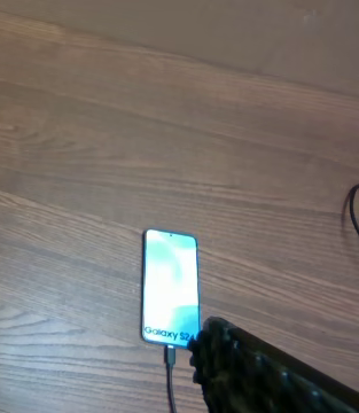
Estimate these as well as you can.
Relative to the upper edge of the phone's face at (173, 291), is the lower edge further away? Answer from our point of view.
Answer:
no
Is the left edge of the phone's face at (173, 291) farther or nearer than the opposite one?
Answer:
nearer
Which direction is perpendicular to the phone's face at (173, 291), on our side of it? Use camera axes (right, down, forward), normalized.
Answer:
[0.41, -0.40, -0.82]
